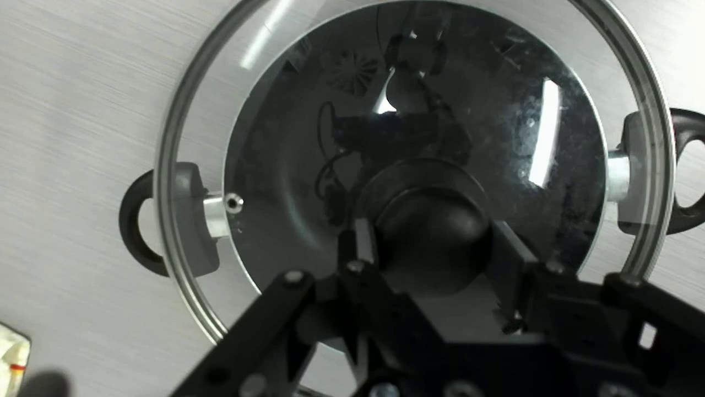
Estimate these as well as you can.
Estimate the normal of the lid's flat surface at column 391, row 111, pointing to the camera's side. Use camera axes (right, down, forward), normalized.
(-0.02, 0.21, -0.98)
